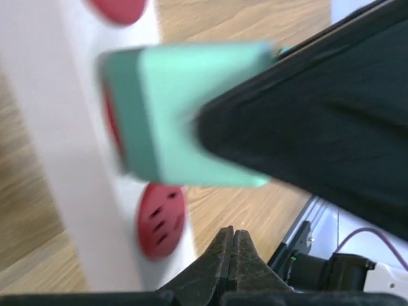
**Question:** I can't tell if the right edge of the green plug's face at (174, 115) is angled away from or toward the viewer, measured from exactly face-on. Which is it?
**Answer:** toward

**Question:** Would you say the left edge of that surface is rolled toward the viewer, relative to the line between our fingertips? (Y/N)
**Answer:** N

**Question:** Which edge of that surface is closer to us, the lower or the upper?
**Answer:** upper

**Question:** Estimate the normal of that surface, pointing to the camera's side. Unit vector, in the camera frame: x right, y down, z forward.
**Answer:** (-0.37, 0.34, -0.86)

